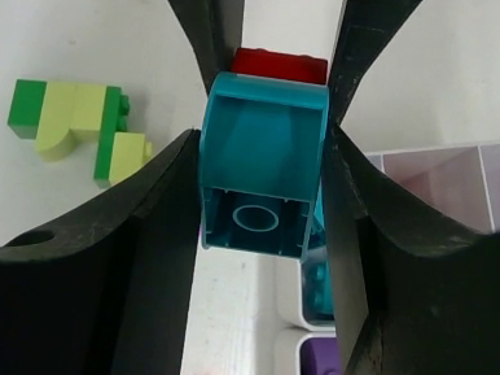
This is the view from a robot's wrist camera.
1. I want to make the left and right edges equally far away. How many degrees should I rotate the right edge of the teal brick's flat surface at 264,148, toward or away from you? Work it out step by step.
Normal (right, down, forward): [-0.07, -0.04, -1.00]
Result: Turn it away from me by 3 deg
